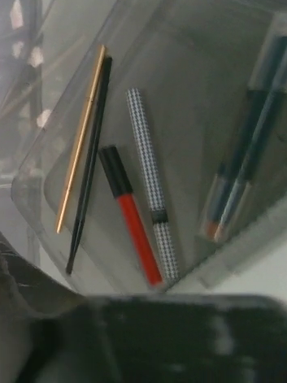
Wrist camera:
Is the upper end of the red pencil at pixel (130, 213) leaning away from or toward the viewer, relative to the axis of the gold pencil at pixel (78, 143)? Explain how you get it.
Ends: upper (106, 146); lower (156, 285)
Axis, lower to upper (right, down, forward): [-0.32, -0.95, 0.07]
Other ends: upper (103, 45); lower (55, 232)
Other axis, lower to upper: [0.28, -0.94, -0.19]
Result: away
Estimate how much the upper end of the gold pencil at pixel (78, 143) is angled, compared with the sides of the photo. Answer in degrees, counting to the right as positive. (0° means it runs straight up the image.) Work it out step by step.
Ends: upper (103, 45); lower (55, 232)
Result: 14
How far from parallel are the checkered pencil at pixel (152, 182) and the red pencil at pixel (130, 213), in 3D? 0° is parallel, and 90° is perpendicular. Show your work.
Ends: upper (132, 88); lower (172, 280)
Axis, lower to upper (right, down, forward): [-0.18, -0.98, 0.05]
Other ends: upper (106, 146); lower (156, 285)
Other axis, lower to upper: [-0.32, -0.95, 0.07]
Result: 8 degrees
